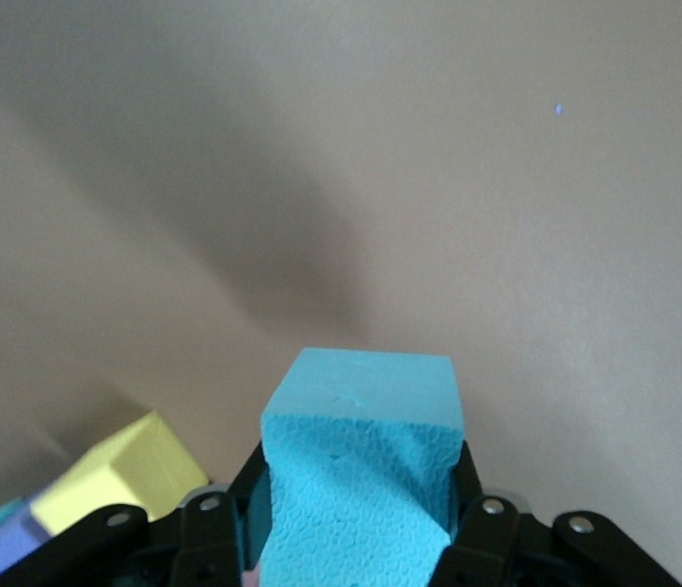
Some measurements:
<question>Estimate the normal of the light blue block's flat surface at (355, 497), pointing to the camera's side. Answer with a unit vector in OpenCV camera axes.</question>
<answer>(-0.13, 0.15, -0.98)</answer>
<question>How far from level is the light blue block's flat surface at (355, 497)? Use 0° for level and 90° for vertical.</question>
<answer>6 deg</answer>
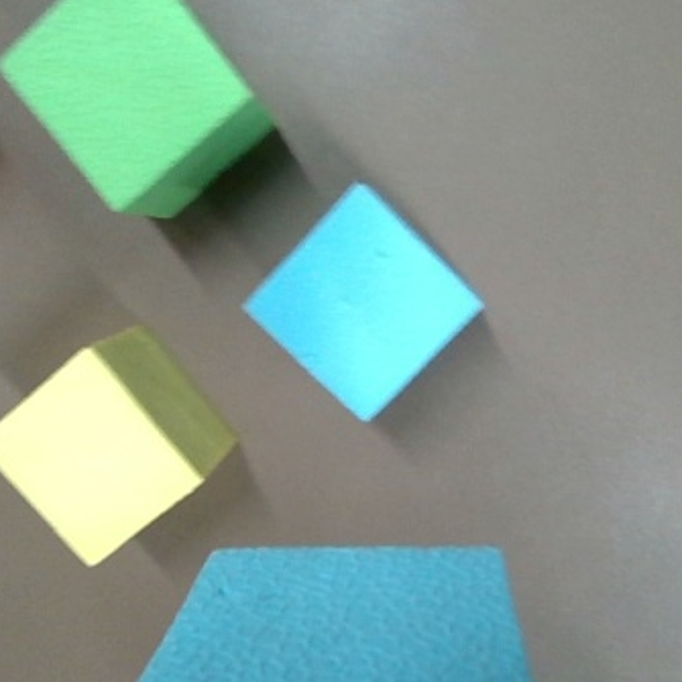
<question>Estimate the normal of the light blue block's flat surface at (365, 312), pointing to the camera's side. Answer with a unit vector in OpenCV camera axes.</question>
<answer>(-0.12, 0.15, -0.98)</answer>
